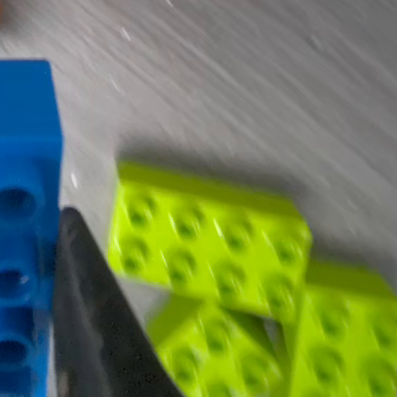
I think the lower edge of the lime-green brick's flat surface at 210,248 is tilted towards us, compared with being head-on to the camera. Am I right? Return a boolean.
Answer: false
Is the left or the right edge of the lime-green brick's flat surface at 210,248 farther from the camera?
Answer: right
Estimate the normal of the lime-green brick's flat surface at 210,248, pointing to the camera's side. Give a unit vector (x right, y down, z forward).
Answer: x=0.17, y=0.42, z=-0.89
